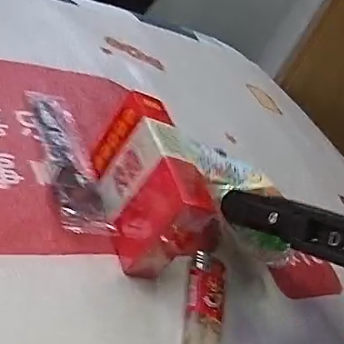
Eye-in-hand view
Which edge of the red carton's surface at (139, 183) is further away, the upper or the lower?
upper

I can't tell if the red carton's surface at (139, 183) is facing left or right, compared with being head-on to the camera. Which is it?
left

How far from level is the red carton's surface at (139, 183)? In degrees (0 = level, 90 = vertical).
87 deg

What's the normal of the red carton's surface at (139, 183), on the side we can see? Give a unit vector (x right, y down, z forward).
x=-0.74, y=-0.20, z=-0.64

